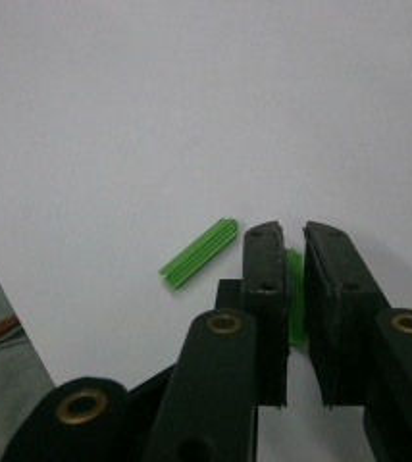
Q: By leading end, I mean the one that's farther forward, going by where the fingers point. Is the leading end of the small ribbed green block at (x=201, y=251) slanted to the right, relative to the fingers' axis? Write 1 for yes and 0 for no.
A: 1
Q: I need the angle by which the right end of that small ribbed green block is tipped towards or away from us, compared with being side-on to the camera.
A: away from us by 5 degrees
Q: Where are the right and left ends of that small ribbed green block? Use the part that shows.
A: (x=236, y=222) and (x=166, y=281)
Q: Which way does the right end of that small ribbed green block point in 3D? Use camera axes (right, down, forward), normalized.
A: [0.76, -0.64, 0.12]
